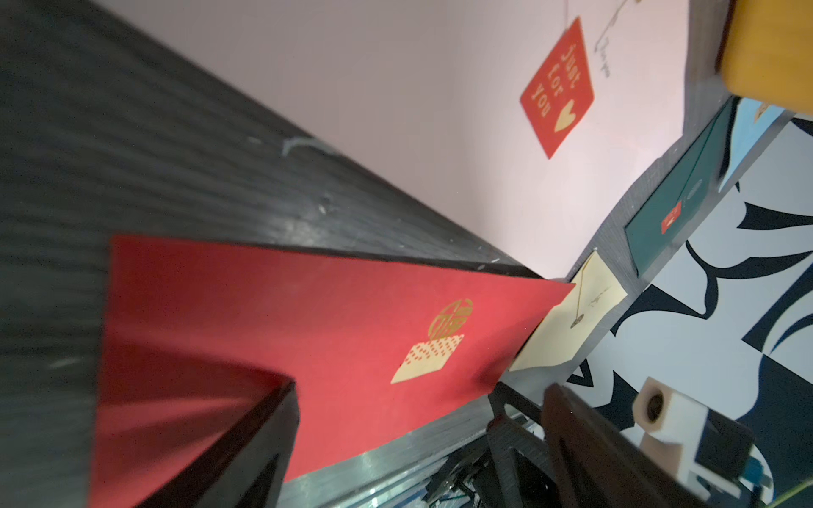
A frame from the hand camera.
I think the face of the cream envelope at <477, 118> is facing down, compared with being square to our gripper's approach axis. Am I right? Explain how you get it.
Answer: Normal (right, down, forward): [0.52, 0.54, -0.67]
Fingers: [0.02, -0.48, 0.88]
Result: Yep.
